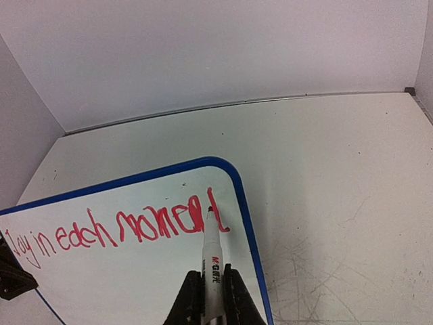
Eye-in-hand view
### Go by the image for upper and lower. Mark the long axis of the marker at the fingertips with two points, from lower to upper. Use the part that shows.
212,324 and 212,207

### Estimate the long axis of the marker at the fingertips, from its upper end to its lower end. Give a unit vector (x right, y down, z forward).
[0.02, 0.28, -0.96]

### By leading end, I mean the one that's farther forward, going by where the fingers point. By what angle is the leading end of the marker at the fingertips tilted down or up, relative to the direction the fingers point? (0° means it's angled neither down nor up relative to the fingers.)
10° down.

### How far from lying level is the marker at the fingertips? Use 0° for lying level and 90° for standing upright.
30°.

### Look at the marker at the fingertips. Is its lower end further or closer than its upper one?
Closer.

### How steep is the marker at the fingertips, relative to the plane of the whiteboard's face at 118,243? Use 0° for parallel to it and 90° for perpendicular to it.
84°.

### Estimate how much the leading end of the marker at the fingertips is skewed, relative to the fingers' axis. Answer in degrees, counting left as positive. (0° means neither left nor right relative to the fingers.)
0

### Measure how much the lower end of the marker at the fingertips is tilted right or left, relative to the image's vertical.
0°.

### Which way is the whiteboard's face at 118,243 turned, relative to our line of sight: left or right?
Left.

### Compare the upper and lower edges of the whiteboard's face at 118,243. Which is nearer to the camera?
Upper.

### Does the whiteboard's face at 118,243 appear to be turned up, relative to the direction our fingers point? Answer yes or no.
Yes.

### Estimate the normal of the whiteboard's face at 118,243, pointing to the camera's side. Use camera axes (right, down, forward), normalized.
[-0.08, 0.24, -0.97]

